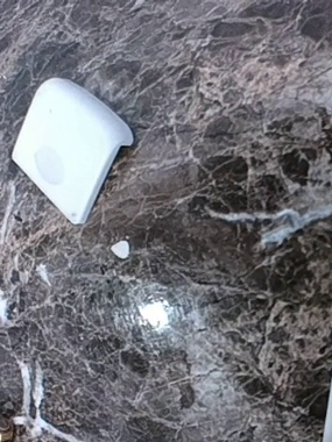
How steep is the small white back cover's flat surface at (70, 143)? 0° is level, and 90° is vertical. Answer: 2°
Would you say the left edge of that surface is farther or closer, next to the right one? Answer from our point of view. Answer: farther
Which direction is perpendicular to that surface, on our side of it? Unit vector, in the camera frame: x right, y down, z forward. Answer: x=-0.49, y=-0.03, z=-0.87
